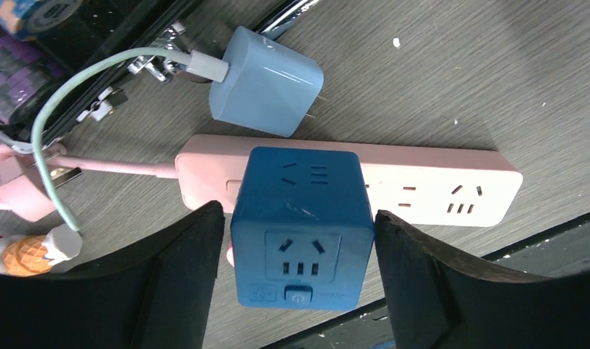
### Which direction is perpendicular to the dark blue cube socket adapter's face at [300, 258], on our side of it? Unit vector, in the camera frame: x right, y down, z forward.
(-0.05, 0.45, -0.89)

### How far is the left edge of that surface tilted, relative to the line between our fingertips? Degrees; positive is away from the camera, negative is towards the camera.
1

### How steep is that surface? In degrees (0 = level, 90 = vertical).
8 degrees

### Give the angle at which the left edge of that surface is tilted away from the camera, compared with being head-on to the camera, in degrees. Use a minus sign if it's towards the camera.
3

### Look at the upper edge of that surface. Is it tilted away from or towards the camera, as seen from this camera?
towards

